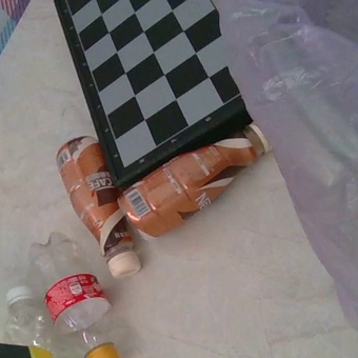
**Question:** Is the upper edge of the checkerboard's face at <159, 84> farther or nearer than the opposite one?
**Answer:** farther

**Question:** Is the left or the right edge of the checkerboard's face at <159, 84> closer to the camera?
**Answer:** right

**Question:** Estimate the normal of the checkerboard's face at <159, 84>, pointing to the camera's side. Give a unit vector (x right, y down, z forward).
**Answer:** x=-0.41, y=-0.42, z=-0.81

